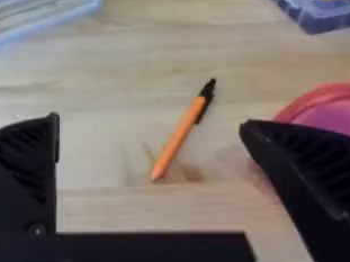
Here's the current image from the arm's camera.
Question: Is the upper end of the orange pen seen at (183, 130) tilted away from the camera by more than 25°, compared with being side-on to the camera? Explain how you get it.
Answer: Ends: upper (216, 79); lower (151, 179)
Axis, lower to upper (right, down, forward): [0.44, -0.68, 0.59]
Result: yes

